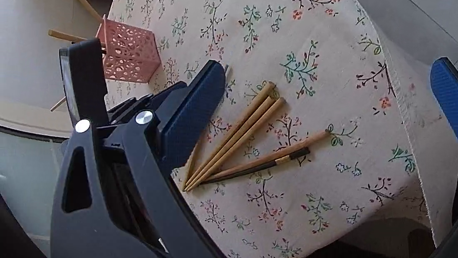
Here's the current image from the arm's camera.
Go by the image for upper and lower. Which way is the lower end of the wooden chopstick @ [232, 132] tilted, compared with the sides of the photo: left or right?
Left
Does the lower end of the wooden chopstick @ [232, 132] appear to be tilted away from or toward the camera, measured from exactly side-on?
Away
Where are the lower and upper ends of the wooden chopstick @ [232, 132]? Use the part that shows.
[192, 181] and [272, 82]
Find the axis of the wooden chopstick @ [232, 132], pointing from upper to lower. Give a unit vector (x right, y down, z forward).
[-0.47, 0.61, 0.64]
